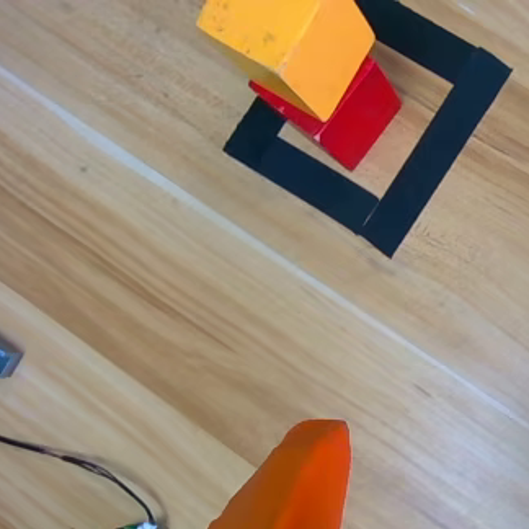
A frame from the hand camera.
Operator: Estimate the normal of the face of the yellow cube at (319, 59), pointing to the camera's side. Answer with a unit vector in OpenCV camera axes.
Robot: (0.65, 0.48, -0.59)
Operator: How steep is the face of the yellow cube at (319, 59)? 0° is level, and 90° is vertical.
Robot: 83 degrees
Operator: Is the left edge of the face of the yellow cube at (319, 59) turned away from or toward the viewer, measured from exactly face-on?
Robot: toward
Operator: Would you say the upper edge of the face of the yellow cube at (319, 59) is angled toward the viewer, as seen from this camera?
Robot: yes
